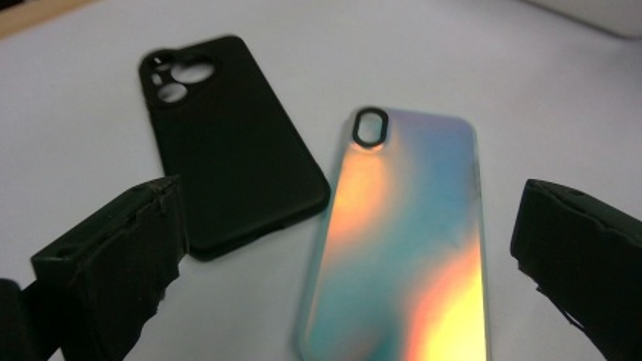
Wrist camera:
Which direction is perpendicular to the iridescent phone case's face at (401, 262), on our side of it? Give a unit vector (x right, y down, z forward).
(-0.03, -0.56, -0.83)
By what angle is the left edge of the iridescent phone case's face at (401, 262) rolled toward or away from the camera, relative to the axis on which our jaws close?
2 deg away from the camera
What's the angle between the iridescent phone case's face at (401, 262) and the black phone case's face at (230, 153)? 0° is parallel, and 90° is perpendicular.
2 deg
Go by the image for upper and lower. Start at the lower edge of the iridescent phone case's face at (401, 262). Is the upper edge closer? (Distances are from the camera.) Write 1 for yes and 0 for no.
0
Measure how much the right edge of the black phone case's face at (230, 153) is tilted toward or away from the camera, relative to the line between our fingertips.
1 deg toward the camera
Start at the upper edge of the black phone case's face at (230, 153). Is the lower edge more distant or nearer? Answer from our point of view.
nearer
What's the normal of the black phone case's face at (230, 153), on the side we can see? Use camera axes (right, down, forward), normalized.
(-0.01, -0.55, -0.84)
